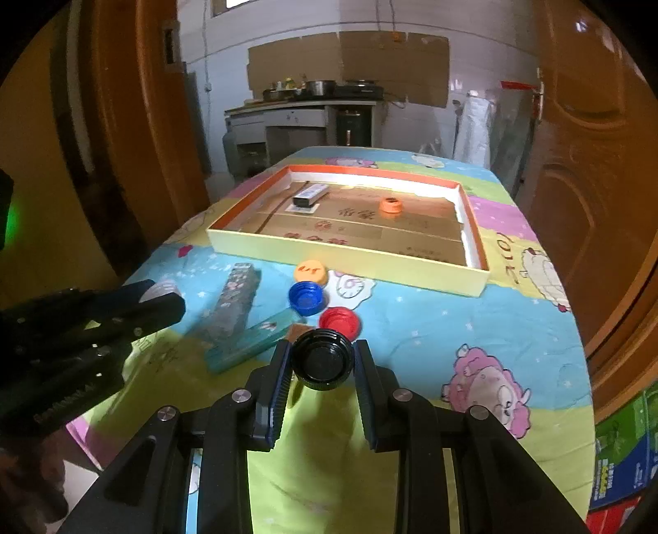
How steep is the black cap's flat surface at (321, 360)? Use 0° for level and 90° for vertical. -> 28°.
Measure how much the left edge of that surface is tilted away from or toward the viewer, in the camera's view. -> Away by 5°.
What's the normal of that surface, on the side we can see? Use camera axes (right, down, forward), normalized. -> x=-0.06, y=-0.37, z=-0.93
